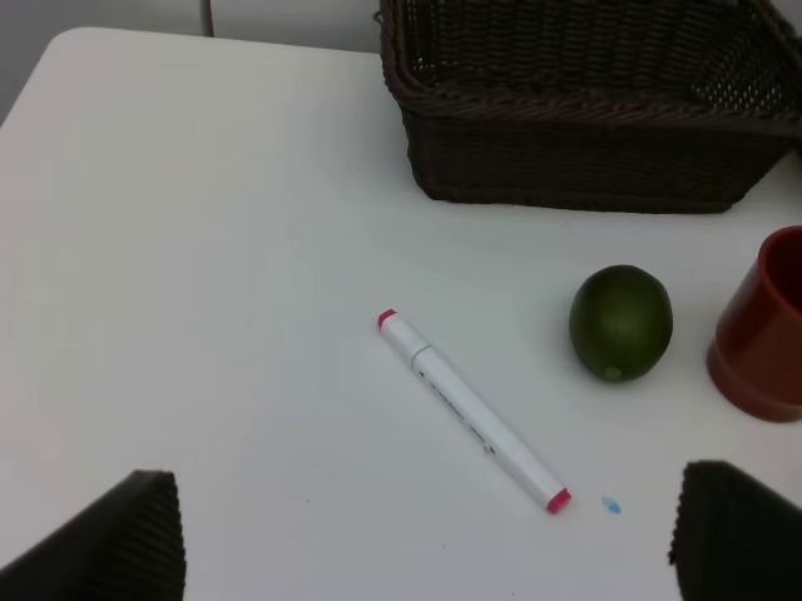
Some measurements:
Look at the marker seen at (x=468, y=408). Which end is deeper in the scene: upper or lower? upper
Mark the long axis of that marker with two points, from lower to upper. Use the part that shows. (x=561, y=509) and (x=381, y=313)
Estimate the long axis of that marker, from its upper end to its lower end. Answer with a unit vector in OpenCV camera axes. [0.62, 0.65, -0.44]
